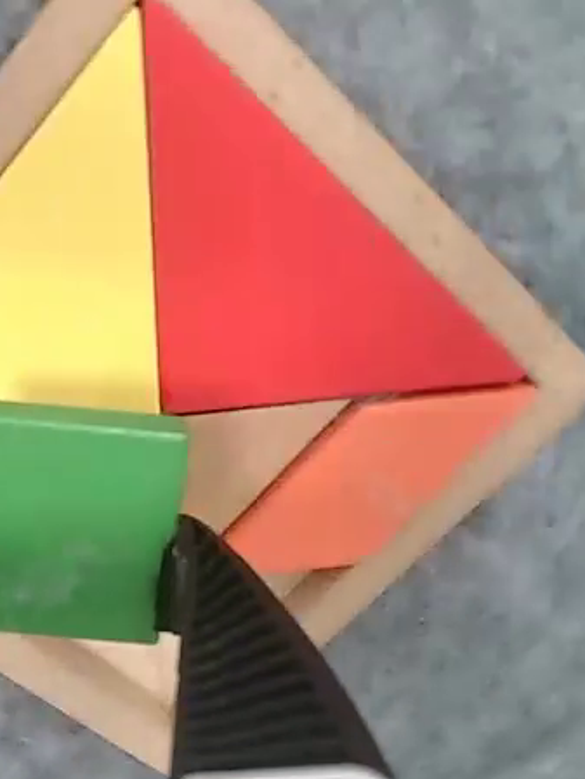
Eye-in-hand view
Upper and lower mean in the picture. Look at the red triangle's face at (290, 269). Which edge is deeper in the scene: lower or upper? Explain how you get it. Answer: Normal (right, down, forward): (0.37, 0.29, -0.88)
Result: The lower edge.
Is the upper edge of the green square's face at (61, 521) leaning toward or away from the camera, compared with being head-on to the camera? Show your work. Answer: Normal (right, down, forward): (0.25, 0.23, -0.94)
Result: Toward the camera.
